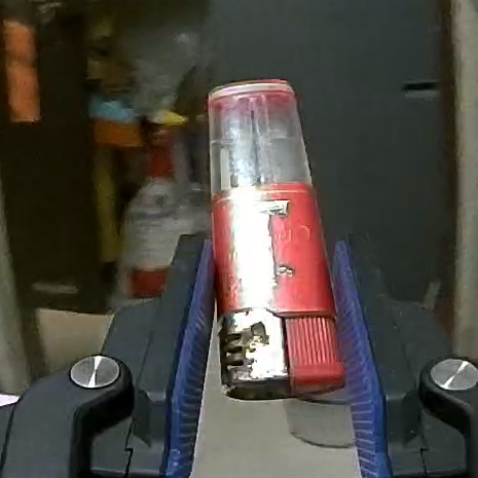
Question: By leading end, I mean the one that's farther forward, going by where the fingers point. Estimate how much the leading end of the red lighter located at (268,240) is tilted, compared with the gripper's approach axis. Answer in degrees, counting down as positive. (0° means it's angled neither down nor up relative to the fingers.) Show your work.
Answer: Ends: upper (249,81); lower (287,399)
Axis, lower to upper (right, down, forward): x=-0.07, y=-0.83, z=0.56
Fingers: x=0.03, y=-0.48, z=0.88
Result: -28

